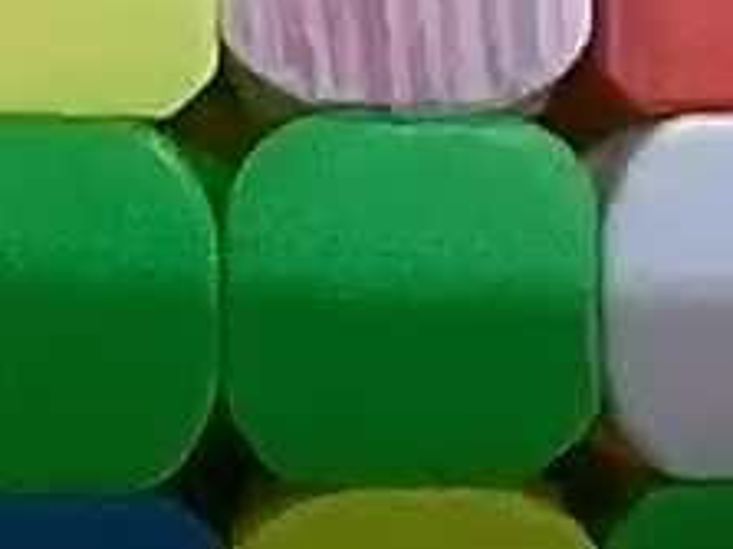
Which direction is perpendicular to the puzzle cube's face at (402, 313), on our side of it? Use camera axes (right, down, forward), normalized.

(0.07, 0.02, -1.00)

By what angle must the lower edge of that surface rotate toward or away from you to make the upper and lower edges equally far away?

Turn it toward me by 2 degrees

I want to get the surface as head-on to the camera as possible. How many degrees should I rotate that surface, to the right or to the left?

Turn it left by 5 degrees

